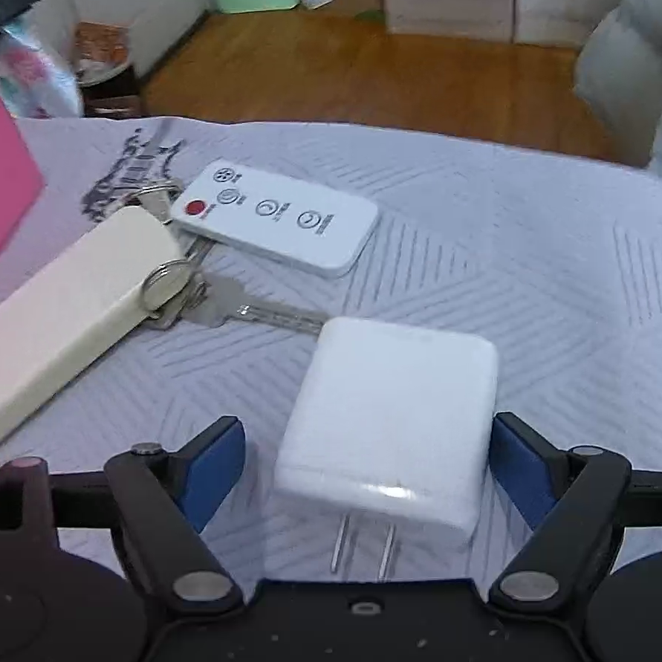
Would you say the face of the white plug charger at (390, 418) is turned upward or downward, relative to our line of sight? Up.
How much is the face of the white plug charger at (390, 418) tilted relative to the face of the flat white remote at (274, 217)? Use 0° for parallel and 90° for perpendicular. 7 deg.
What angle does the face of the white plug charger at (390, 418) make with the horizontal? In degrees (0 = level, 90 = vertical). 4 deg.
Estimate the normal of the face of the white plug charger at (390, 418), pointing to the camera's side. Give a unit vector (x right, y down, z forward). [-0.15, -0.62, -0.77]
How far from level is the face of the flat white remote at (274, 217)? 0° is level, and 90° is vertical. 4 deg.
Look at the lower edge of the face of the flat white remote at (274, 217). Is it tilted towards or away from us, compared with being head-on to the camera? Towards.
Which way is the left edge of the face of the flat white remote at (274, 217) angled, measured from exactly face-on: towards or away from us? Away.
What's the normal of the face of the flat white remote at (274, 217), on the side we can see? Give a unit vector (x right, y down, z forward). [-0.10, -0.53, -0.84]
